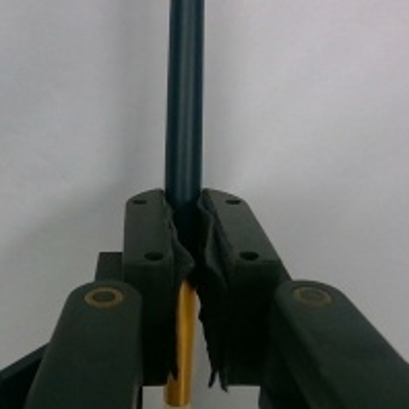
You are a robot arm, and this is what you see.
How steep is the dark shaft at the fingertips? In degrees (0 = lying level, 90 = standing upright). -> 1 degree
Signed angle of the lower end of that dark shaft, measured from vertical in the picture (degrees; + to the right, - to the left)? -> -1
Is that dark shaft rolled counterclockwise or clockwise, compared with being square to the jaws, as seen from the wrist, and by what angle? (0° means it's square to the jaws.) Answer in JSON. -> {"direction": "none", "degrees": 0}
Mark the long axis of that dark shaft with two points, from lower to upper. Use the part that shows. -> (182, 248) and (187, 0)
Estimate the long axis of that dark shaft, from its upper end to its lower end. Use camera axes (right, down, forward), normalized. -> [-0.03, 0.99, 0.11]
